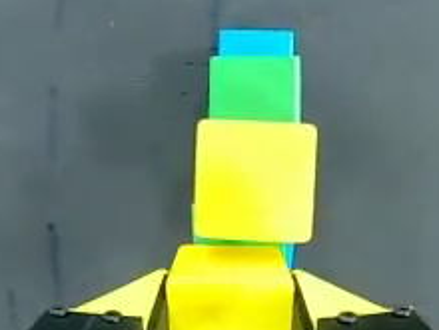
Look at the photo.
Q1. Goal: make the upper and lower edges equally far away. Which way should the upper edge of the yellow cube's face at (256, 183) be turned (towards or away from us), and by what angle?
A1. turn it away from us by 7°

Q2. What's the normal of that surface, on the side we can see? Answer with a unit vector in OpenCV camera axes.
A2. [-0.12, 0.07, -0.99]

